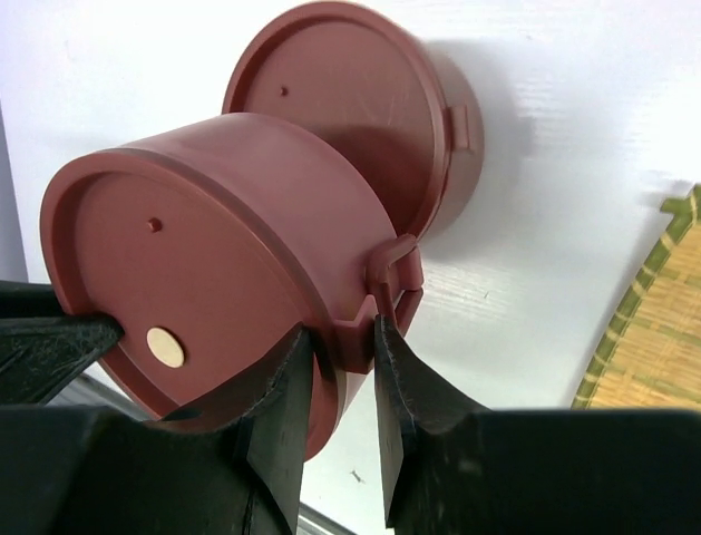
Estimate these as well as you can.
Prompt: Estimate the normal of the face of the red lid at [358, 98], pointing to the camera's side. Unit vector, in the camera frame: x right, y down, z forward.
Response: [-0.51, 0.31, -0.80]

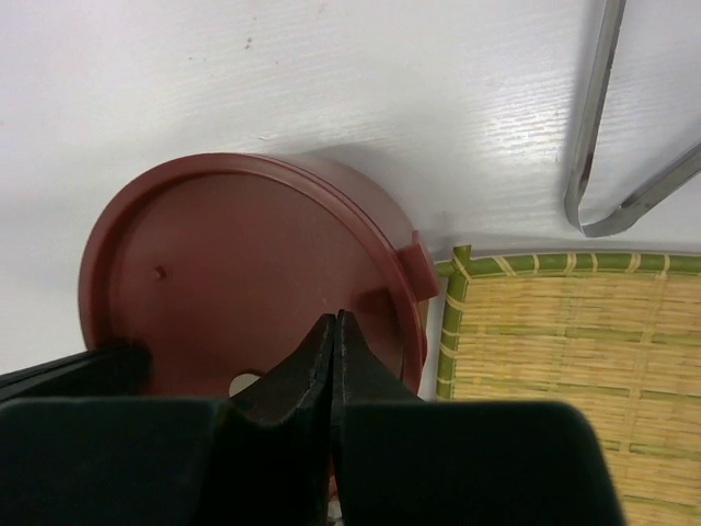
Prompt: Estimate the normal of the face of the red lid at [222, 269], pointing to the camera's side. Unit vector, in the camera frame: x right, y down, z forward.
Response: [-0.21, 0.29, -0.93]

